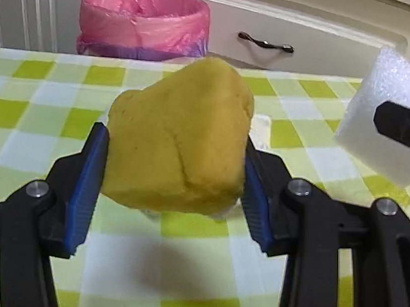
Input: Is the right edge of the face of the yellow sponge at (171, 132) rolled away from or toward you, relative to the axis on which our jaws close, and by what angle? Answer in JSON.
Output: {"direction": "toward", "degrees": 34}
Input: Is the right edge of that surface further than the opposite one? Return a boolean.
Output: false
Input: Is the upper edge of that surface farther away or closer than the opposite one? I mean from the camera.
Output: farther away
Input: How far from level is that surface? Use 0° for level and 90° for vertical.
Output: 42°
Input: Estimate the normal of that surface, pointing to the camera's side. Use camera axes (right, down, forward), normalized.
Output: x=-0.46, y=-0.38, z=-0.80
